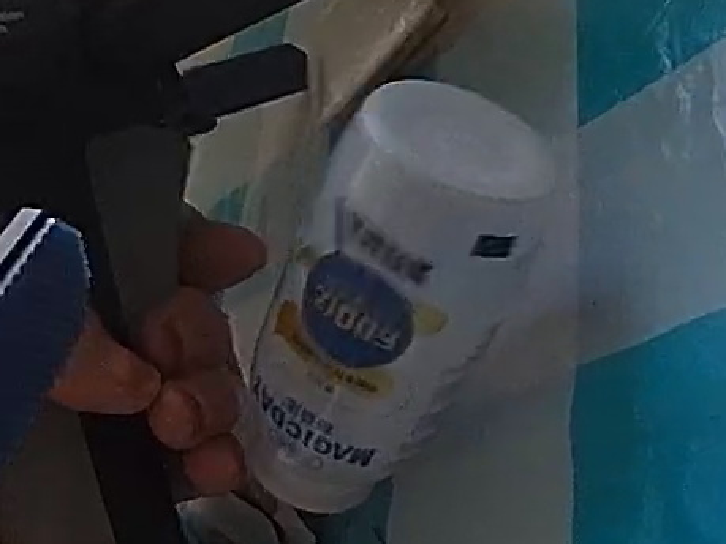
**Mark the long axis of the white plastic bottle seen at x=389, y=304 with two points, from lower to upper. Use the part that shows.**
x=296, y=508 and x=480, y=96

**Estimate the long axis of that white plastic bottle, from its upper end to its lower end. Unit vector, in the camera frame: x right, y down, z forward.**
[-0.33, 0.79, 0.51]

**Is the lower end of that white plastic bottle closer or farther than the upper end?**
farther

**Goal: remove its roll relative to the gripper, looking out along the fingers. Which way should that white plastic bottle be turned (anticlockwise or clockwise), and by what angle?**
turn it 22° anticlockwise

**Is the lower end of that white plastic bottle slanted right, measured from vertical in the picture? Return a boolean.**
false

